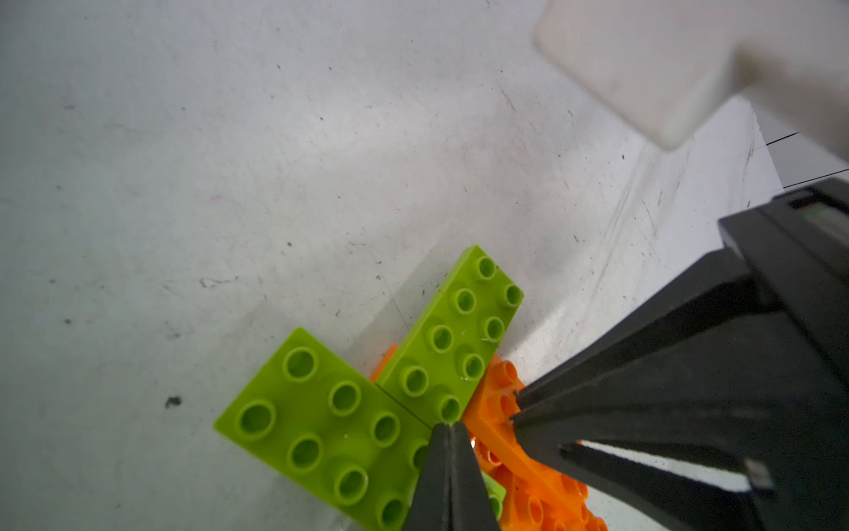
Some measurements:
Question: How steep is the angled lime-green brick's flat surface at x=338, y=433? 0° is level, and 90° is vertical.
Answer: 1 degree

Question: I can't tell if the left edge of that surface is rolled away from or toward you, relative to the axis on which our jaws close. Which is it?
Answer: toward me

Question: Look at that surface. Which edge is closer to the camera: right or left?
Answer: the left edge

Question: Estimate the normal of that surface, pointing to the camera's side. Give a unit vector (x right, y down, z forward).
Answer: (0.42, -0.17, -0.89)

